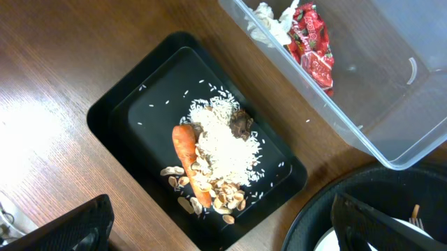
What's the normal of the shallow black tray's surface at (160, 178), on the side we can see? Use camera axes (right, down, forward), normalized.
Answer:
x=0.00, y=0.09, z=-1.00
